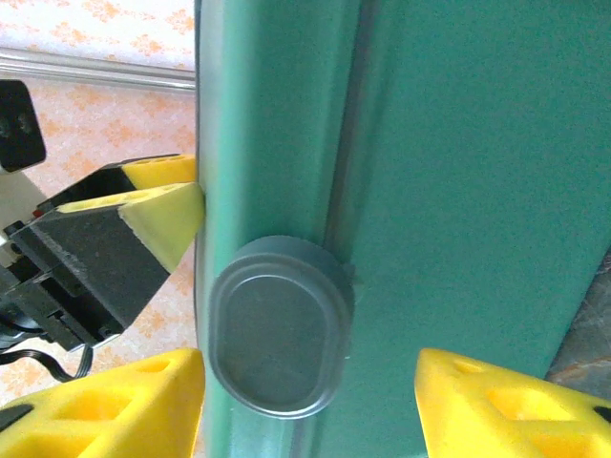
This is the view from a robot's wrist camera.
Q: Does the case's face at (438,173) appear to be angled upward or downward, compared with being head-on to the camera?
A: Downward
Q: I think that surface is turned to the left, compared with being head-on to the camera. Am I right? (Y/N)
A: N
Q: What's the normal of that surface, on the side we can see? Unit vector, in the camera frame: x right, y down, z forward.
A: (0.34, 0.38, -0.86)
